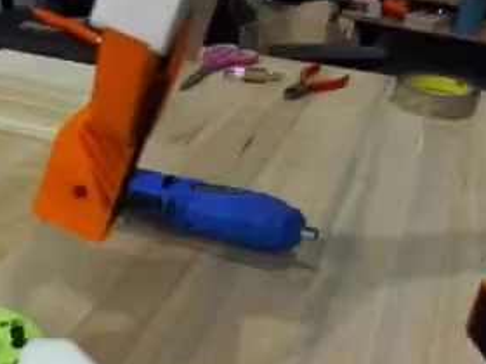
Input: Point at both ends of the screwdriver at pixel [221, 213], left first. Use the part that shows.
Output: [126, 188] and [317, 239]
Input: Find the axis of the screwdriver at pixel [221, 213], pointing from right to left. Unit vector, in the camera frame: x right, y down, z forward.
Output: [-0.93, -0.23, 0.28]
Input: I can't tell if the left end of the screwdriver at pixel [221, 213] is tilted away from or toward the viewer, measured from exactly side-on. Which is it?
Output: away from the viewer
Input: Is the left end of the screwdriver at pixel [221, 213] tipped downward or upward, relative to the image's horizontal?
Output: upward
